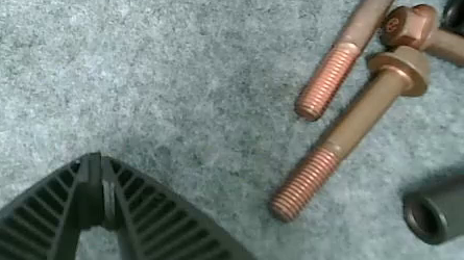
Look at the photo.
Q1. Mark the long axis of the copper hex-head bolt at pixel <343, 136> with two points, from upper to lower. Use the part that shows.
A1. <417, 49> and <276, 216>

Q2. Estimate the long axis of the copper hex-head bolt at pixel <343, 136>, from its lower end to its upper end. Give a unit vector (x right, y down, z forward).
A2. [0.64, -0.71, 0.28]

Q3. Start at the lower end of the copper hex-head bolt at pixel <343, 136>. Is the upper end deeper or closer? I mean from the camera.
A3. Deeper

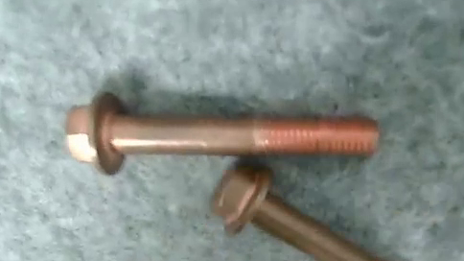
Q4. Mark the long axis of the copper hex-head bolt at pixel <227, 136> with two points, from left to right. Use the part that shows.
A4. <66, 133> and <378, 139>

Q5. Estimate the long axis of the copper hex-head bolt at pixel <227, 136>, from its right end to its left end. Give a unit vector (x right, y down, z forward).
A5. [-0.99, -0.01, 0.16]

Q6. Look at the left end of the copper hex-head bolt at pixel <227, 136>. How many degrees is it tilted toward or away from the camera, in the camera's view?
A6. 11° away from the camera

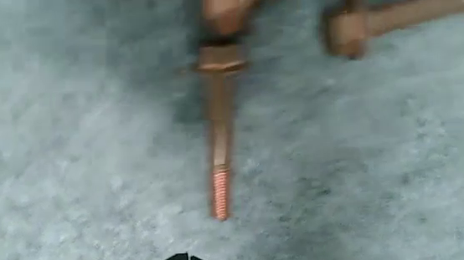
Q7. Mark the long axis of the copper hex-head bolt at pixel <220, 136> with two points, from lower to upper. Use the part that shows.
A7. <221, 220> and <219, 45>

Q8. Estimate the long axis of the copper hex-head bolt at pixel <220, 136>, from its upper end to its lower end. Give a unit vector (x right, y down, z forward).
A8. [0.00, 0.90, 0.43]

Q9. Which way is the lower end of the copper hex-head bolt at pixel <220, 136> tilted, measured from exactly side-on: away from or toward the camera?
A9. Away from the camera

